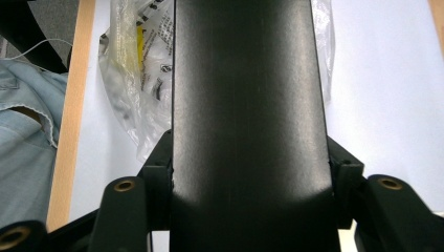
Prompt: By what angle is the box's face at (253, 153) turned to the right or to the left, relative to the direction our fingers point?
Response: 0°

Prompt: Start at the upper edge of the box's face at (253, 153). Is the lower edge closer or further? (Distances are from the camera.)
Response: closer

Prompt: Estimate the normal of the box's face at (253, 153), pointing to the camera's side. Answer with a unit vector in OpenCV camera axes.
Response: x=0.01, y=-0.30, z=-0.95

